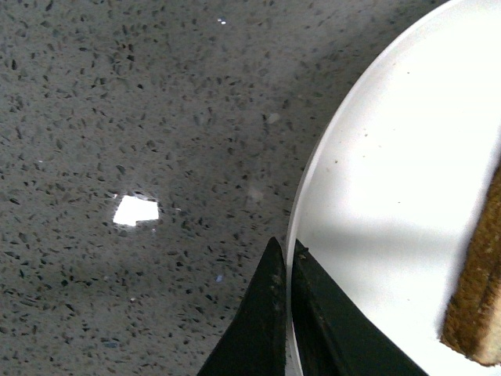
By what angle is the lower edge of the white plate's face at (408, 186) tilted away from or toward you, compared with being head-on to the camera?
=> 9 deg away from me
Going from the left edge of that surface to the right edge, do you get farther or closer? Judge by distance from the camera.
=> farther
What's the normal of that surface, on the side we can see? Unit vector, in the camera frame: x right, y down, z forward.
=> (0.23, 0.12, -0.97)
